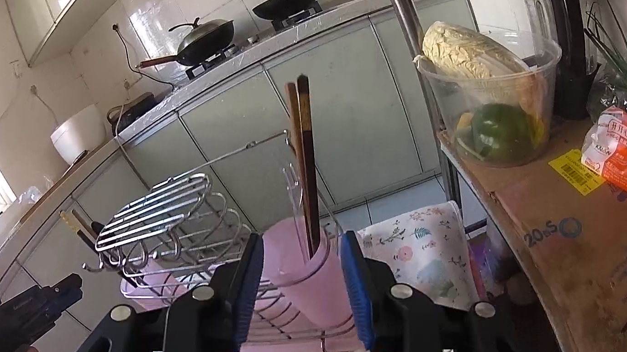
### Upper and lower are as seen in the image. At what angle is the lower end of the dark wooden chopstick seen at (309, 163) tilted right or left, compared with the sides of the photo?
right by 4°

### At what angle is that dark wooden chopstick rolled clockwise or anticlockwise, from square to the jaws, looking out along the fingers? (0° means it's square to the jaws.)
anticlockwise by 5°

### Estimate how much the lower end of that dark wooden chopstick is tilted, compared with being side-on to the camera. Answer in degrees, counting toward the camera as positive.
-31

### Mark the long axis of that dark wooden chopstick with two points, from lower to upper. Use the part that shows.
(316, 252) and (302, 74)

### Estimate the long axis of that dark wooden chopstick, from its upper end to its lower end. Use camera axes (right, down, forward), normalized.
[0.06, 0.86, 0.50]

